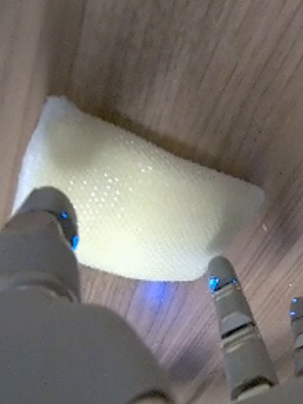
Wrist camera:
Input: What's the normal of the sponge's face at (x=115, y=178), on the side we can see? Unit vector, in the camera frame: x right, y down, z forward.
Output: (0.01, 0.61, -0.79)
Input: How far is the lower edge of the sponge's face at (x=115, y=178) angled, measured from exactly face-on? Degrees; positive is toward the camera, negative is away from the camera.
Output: -35
